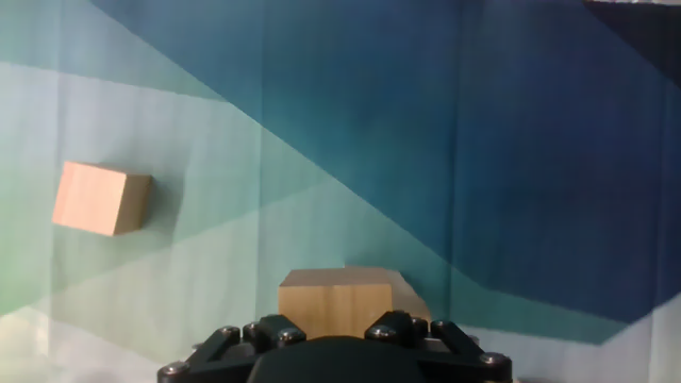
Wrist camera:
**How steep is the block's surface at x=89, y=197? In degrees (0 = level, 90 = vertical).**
0°

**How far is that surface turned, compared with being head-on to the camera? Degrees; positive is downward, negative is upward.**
1

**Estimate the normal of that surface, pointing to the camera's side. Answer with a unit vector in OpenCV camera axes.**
[0.01, 0.01, -1.00]

